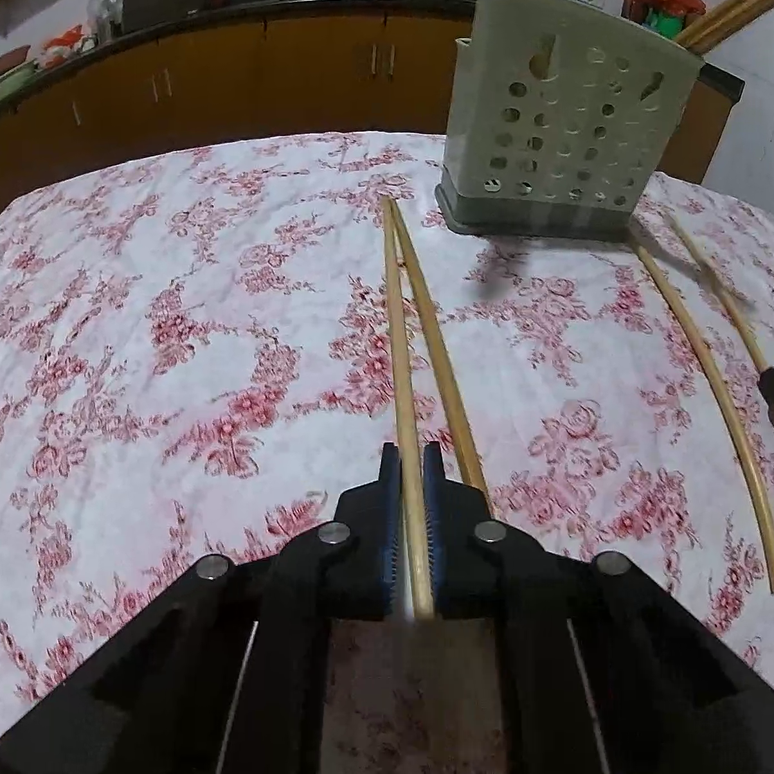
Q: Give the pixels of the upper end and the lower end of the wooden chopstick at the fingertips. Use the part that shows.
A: (387, 209) and (425, 619)
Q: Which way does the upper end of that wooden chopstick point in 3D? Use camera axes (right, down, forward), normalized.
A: [-0.05, -0.81, 0.58]
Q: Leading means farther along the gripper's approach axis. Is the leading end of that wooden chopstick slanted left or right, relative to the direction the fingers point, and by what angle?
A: Left by 6 deg.
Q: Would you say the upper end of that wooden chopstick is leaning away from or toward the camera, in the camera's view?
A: Away.
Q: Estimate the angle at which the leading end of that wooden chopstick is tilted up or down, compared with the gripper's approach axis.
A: Up by 35 deg.
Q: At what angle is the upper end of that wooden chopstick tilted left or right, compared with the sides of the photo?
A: Left by 5 deg.
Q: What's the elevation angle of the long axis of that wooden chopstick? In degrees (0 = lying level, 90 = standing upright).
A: 2 deg.
